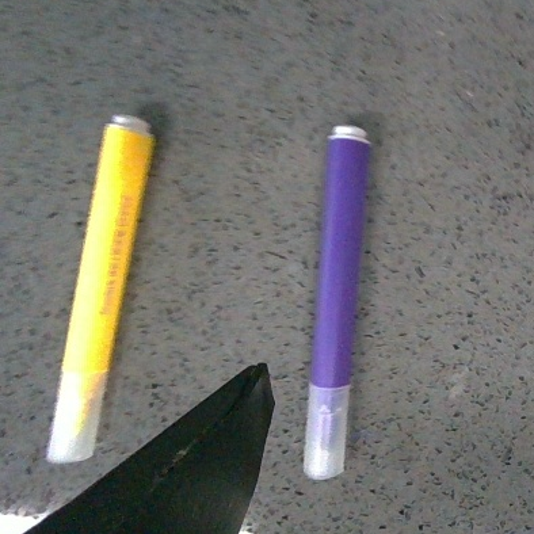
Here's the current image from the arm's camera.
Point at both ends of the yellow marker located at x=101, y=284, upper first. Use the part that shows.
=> x=132, y=116 and x=68, y=462
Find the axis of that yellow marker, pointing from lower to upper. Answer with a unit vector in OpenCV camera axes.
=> x=0.19, y=-0.98, z=-0.10
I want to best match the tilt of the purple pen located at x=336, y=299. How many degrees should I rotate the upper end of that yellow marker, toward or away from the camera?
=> Turn it 7° away from the camera.
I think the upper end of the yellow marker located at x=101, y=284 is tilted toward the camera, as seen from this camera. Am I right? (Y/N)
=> Y
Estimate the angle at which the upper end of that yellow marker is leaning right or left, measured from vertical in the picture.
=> 11° right.
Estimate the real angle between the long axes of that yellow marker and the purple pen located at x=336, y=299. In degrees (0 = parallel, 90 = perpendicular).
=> 9°.
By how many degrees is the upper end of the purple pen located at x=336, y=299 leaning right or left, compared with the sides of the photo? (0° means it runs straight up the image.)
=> 4° right.
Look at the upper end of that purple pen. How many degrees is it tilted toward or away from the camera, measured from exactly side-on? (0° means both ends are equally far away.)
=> 4° toward the camera.
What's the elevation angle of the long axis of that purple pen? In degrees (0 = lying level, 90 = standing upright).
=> 1°.
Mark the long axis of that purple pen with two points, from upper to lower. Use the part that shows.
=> x=348, y=126 and x=323, y=479
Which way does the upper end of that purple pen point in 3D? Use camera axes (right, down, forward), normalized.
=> x=0.07, y=-1.00, z=-0.01
